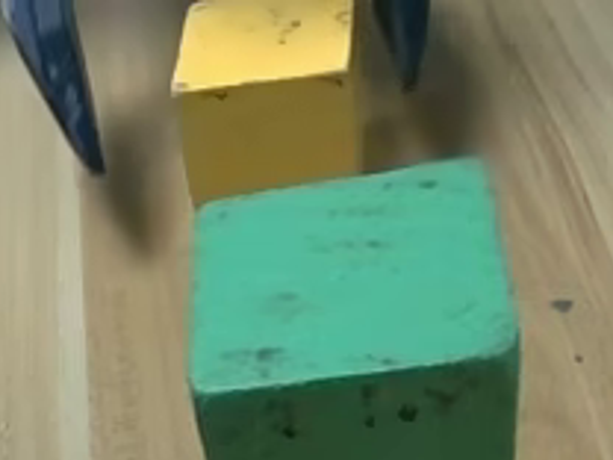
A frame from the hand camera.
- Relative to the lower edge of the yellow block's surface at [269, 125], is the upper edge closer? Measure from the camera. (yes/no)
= yes
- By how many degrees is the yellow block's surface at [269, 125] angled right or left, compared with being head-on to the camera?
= left by 4°
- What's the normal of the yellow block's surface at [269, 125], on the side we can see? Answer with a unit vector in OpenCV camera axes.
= x=-0.04, y=0.54, z=-0.84
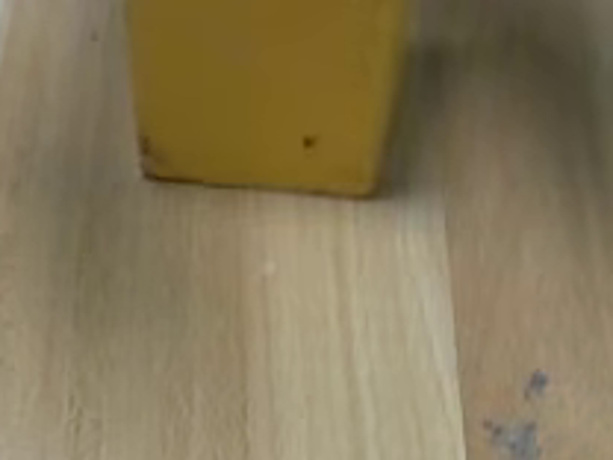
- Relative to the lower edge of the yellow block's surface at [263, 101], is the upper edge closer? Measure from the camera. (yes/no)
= yes
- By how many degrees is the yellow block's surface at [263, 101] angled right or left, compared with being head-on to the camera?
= left by 11°
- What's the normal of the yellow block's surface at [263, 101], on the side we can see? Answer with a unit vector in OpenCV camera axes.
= x=-0.15, y=0.59, z=-0.80
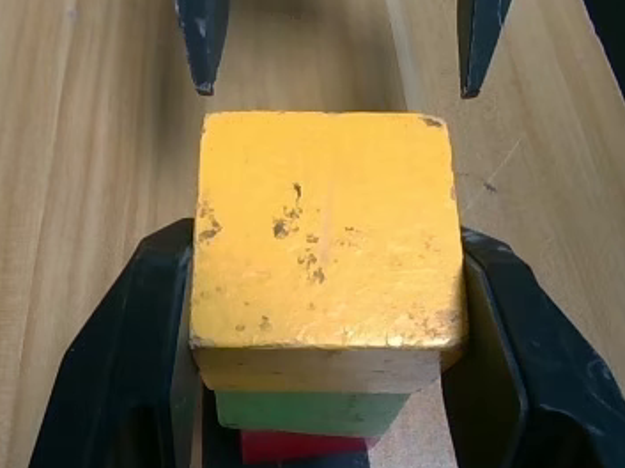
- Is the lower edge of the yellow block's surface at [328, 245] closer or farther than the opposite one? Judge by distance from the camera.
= closer
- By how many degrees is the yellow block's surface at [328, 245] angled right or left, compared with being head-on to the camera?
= right by 3°
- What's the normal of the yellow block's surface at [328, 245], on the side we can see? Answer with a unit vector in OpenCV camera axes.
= x=0.03, y=-0.34, z=-0.94
